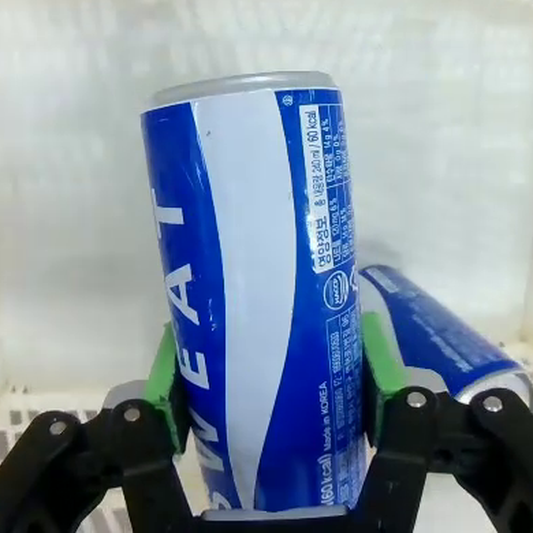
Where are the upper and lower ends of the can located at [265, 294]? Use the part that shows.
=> [238, 76] and [291, 513]
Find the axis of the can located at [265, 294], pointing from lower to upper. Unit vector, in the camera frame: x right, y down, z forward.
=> x=-0.12, y=-0.96, z=-0.24
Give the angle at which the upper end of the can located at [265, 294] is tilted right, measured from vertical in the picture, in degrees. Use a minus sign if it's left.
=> -7
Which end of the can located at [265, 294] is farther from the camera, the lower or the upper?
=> The lower end
